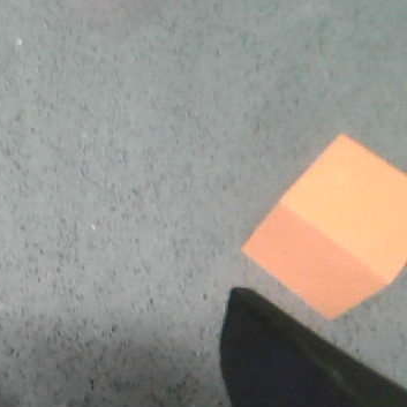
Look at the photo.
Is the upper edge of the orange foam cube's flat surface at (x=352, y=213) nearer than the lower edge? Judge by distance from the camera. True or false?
false
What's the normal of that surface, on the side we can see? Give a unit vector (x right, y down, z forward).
x=0.26, y=-0.48, z=-0.84
